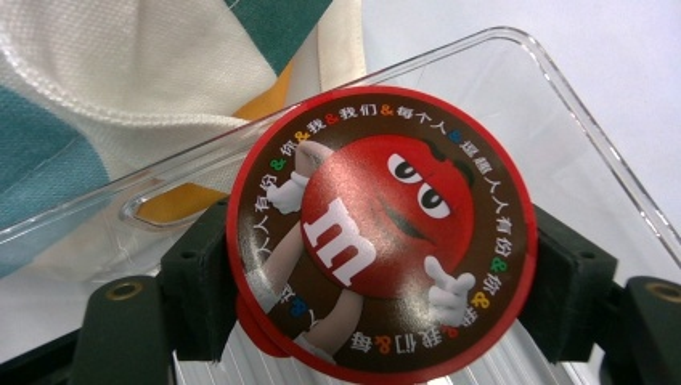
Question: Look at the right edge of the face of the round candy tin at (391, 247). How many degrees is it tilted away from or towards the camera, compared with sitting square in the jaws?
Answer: 0°

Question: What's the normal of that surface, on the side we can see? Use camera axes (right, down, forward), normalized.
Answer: x=0.02, y=-0.24, z=-0.97

